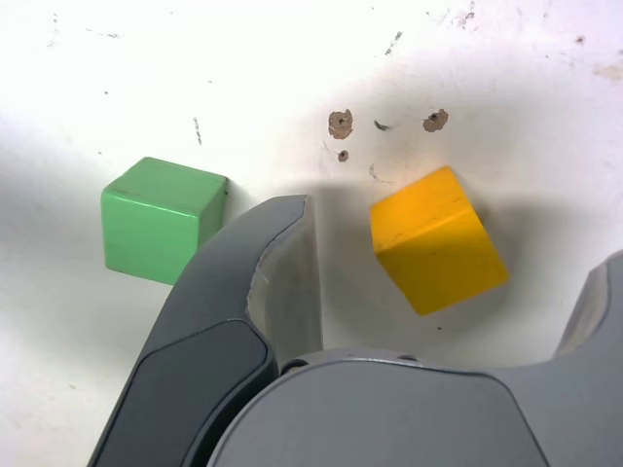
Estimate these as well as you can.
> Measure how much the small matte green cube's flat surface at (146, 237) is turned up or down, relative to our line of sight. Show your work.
Normal (right, down, forward): x=-0.06, y=0.47, z=-0.88
Result: Down by 32 deg
